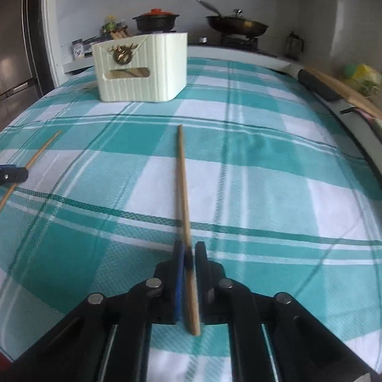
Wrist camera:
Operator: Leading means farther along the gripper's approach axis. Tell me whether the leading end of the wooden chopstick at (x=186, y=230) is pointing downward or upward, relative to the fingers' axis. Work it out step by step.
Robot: Ends: upper (x=179, y=124); lower (x=195, y=335)
Axis, lower to upper (right, down, forward): x=-0.08, y=-0.74, z=0.67
Fingers: x=-0.02, y=-0.23, z=0.97
Result: upward
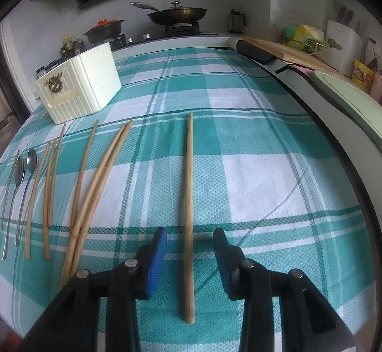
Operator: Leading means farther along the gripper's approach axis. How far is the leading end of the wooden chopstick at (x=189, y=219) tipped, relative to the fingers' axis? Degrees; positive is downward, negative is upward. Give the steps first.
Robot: Ends: upper (x=189, y=112); lower (x=188, y=323)
Axis, lower to upper (right, down, forward): x=0.00, y=-0.81, z=0.59
Fingers: x=-0.01, y=-0.19, z=0.98
Result: -43
